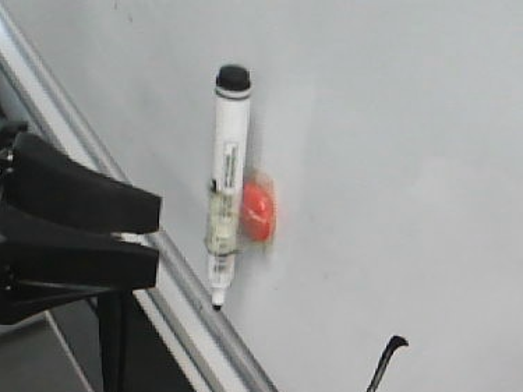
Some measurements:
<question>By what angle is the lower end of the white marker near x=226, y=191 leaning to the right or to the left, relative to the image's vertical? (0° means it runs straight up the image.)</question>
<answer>Left by 5°.</answer>
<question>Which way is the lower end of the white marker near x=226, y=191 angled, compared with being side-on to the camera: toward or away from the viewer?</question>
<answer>Away.</answer>
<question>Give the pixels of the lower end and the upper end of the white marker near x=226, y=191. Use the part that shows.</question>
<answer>x=216, y=308 and x=236, y=65</answer>
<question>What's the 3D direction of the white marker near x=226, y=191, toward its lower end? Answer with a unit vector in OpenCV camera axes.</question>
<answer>[-0.11, 0.82, 0.55]</answer>
